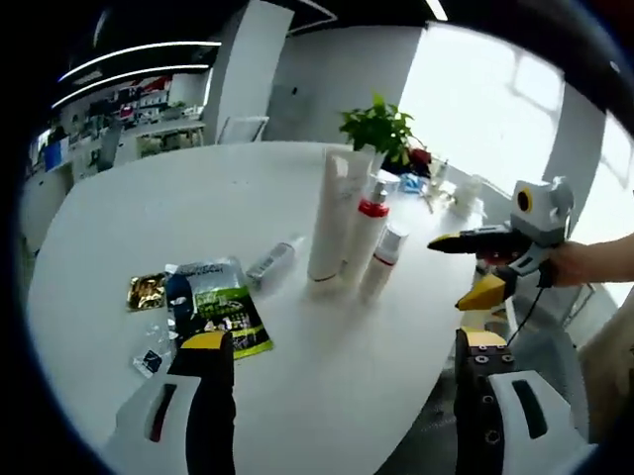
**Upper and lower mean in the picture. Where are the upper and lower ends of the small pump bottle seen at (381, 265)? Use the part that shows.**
(398, 227) and (363, 301)

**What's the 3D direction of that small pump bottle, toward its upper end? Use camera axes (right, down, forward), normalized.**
(0.18, -0.82, -0.54)

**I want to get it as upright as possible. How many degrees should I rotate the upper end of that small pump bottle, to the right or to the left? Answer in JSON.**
{"turn": "none", "degrees": 0}

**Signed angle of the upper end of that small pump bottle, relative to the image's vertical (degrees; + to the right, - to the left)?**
25

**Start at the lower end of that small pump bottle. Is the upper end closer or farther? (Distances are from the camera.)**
Closer

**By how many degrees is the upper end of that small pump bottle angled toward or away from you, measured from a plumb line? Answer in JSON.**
{"direction": "away", "degrees": 1}

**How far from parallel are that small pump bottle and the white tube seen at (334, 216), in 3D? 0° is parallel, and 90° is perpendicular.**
2 degrees

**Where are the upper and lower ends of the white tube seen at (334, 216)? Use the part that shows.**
(350, 150) and (319, 283)

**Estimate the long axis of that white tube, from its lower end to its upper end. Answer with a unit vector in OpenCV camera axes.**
(0.16, -0.84, -0.52)

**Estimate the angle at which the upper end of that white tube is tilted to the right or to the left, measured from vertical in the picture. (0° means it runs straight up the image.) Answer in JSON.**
{"direction": "right", "degrees": 13}

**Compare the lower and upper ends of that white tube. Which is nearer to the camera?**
The upper end

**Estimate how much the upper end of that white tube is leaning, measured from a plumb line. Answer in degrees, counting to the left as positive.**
2

